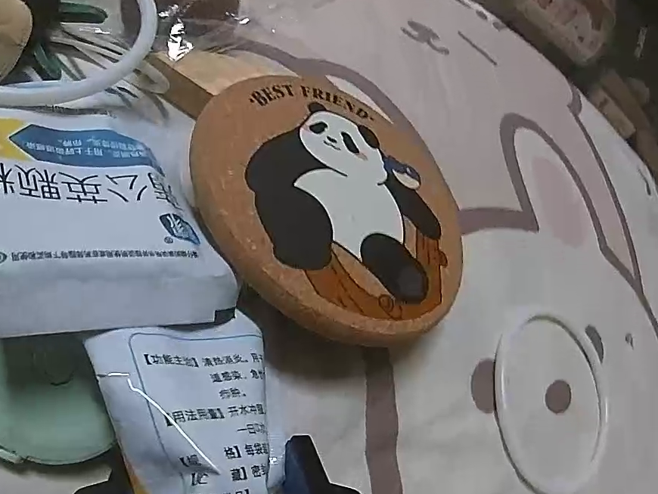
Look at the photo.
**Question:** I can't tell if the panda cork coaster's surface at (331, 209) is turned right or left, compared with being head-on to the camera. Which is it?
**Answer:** Right

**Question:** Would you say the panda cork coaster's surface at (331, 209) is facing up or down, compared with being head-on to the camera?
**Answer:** Up

